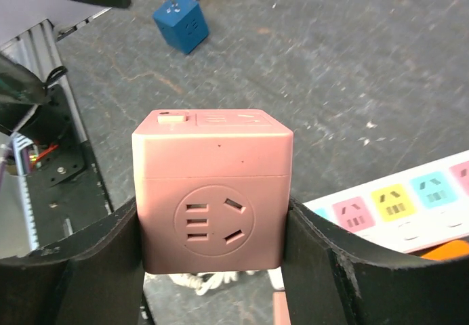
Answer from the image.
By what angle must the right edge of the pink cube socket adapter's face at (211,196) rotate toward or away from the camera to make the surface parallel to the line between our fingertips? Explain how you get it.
Normal (right, down, forward): [0.13, 0.29, -0.95]
Line between the fingertips: [1.00, 0.00, 0.06]
Result: turn it 5 deg toward the camera
